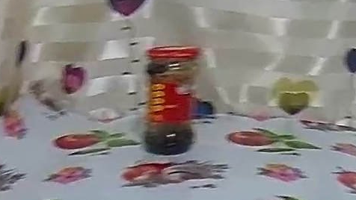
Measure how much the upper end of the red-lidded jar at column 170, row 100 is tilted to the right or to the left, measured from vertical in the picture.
2 deg right.
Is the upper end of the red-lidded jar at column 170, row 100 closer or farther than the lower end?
Closer.
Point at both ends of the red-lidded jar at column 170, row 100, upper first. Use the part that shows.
column 172, row 46 and column 169, row 154
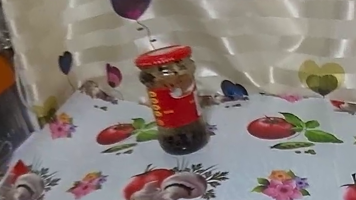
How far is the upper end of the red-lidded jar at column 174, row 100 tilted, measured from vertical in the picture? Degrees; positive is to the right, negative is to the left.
-14
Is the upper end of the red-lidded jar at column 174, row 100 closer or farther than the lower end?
Closer.
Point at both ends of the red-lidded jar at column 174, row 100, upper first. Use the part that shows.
column 161, row 48 and column 187, row 153
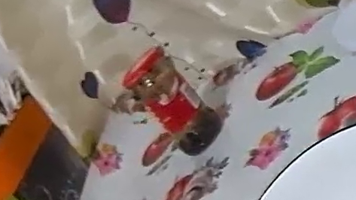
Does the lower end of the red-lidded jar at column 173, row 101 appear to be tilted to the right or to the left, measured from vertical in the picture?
Right.
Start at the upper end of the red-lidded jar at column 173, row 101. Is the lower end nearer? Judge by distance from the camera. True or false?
False.
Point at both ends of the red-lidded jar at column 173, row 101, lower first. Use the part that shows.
column 209, row 145 and column 139, row 57
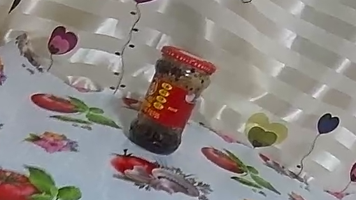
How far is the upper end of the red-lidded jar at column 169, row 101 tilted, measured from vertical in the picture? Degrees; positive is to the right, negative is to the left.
24
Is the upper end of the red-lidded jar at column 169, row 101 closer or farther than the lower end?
Closer.
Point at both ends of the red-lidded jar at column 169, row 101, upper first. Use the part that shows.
column 191, row 53 and column 148, row 150
